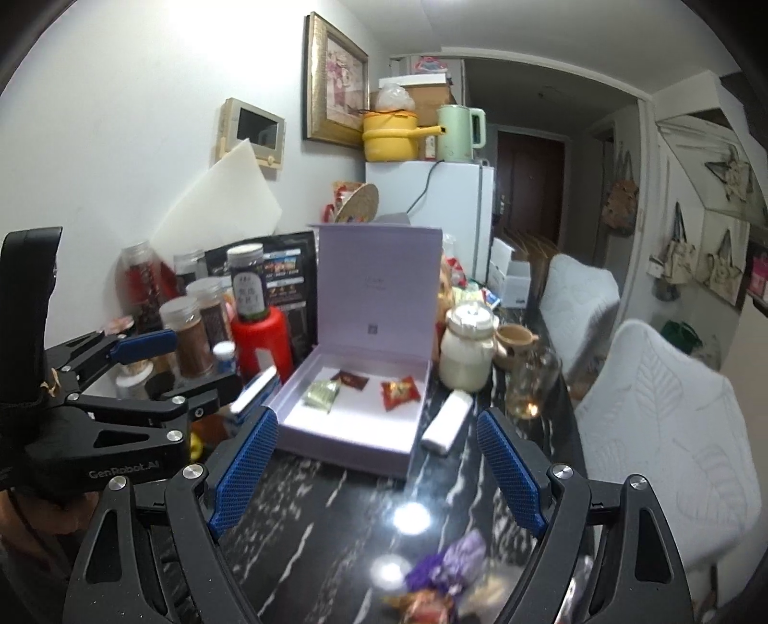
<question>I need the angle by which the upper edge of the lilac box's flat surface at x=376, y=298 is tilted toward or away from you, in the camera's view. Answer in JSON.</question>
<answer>{"direction": "toward", "degrees": 12}</answer>
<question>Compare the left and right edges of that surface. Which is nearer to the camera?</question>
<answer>Right</answer>
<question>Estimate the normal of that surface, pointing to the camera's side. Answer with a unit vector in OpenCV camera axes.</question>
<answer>(-0.23, 0.24, -0.94)</answer>
